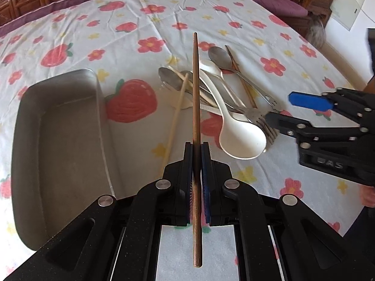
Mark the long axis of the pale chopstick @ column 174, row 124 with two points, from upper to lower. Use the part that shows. column 186, row 74 and column 162, row 174
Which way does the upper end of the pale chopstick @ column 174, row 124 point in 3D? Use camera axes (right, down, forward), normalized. (0.17, -0.88, 0.44)
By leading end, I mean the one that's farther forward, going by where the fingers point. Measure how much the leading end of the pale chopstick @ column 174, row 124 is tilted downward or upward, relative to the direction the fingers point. up by 36°
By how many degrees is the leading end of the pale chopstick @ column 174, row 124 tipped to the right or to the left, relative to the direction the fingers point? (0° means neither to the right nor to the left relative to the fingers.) right by 10°
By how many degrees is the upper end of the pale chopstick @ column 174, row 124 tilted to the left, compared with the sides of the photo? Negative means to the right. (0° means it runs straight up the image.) -14
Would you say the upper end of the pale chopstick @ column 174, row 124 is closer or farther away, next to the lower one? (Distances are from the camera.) farther away
